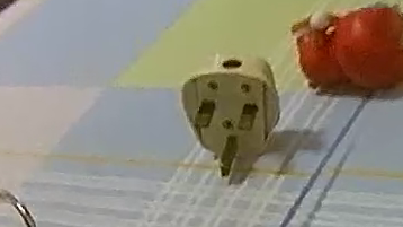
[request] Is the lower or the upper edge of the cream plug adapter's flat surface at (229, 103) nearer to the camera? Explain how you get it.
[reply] Normal (right, down, forward): x=-0.23, y=0.50, z=-0.84
Result: upper
